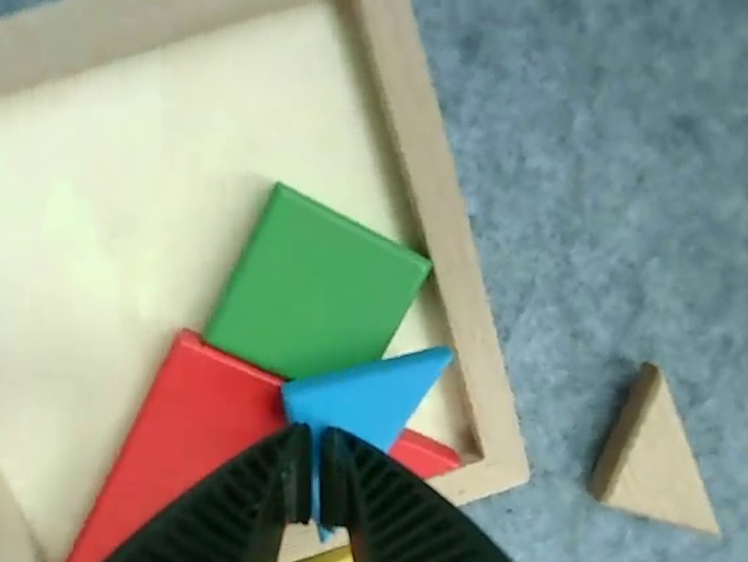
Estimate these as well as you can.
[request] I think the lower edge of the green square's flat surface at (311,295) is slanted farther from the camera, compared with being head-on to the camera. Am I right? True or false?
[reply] True.
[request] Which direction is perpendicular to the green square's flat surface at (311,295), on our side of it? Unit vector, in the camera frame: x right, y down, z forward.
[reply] [0.17, 0.17, -0.97]
